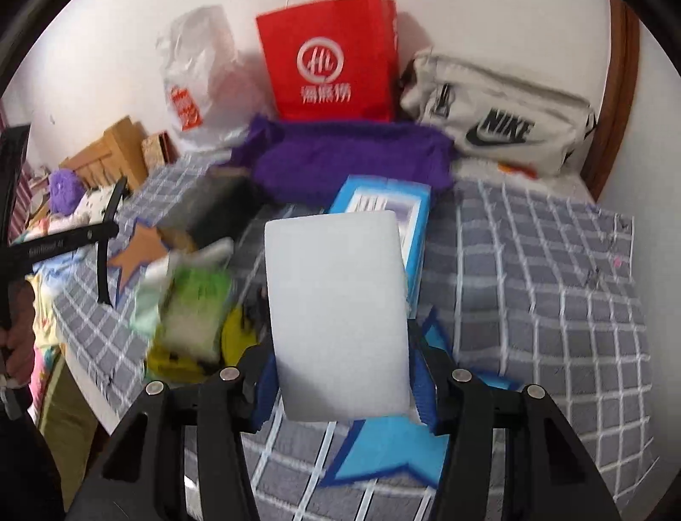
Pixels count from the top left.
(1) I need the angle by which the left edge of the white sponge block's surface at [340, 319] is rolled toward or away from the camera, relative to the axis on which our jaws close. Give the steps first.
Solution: Normal (right, down, forward): [-0.02, -0.13, -0.99]
Line between the fingertips: [1.00, 0.00, -0.02]
Result: 0°
